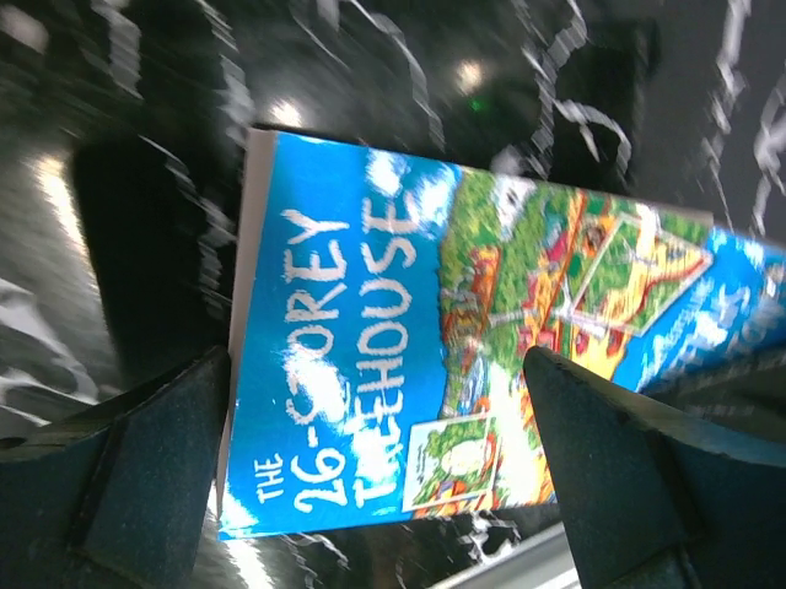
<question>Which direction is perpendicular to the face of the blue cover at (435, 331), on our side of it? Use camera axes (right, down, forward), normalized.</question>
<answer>(0.34, 0.33, -0.88)</answer>
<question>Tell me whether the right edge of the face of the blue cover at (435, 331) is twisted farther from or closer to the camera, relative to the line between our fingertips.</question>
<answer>farther from the camera</answer>
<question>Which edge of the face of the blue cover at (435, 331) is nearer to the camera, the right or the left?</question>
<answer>the left edge</answer>
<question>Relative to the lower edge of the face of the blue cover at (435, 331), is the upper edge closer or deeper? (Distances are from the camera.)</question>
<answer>closer</answer>
